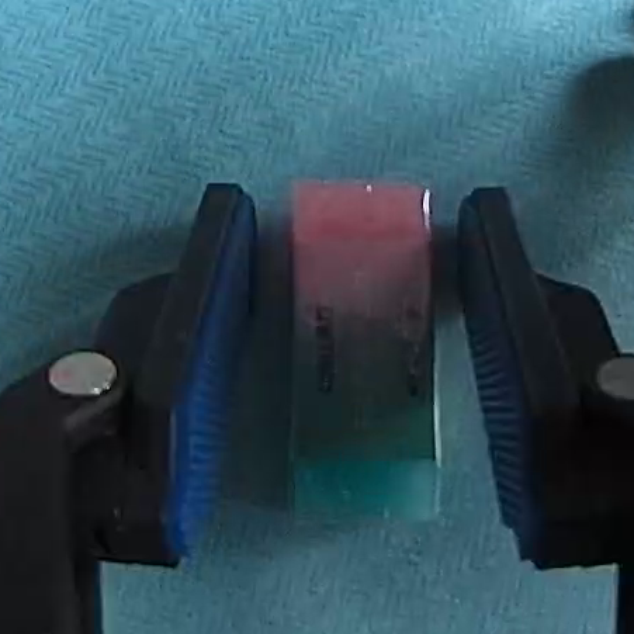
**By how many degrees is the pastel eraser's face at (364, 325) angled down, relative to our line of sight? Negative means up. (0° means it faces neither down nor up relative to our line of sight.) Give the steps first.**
Normal (right, down, forward): [-0.03, -0.11, -0.99]
Result: -6

